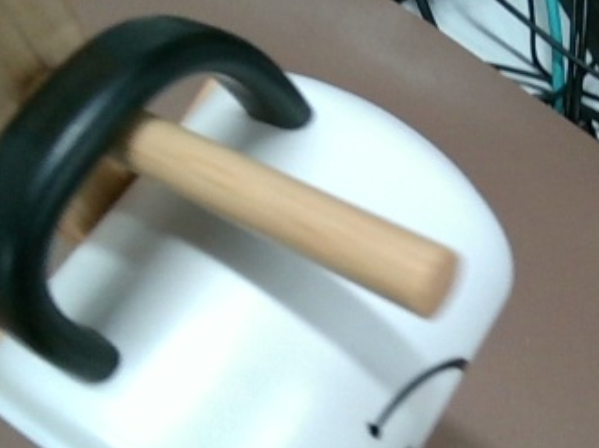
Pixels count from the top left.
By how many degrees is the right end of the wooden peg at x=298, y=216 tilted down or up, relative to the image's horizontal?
26° down
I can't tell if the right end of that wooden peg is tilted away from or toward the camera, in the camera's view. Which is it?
Toward the camera
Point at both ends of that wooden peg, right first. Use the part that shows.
x=451, y=290 and x=130, y=134
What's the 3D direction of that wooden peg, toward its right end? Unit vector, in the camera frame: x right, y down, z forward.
x=0.74, y=0.37, z=-0.57
